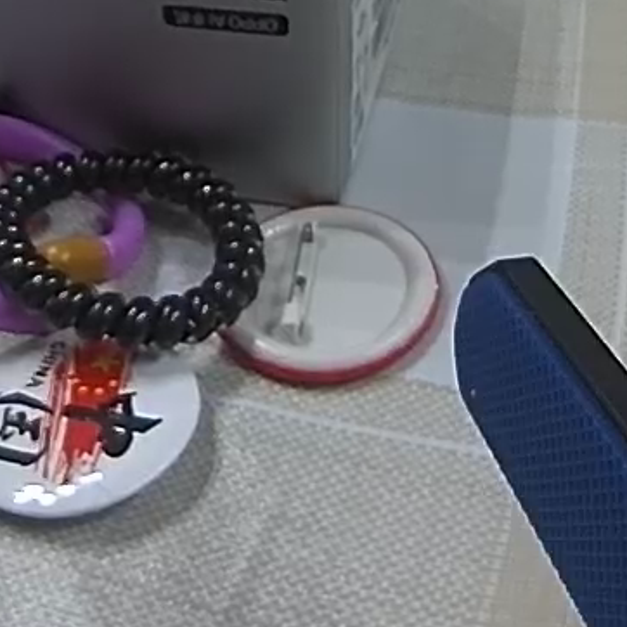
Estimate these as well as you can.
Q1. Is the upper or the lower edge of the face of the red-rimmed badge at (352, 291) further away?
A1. Upper

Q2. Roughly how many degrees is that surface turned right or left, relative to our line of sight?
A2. Right by 5°

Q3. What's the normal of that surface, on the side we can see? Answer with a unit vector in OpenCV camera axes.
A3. x=0.04, y=-0.67, z=-0.74

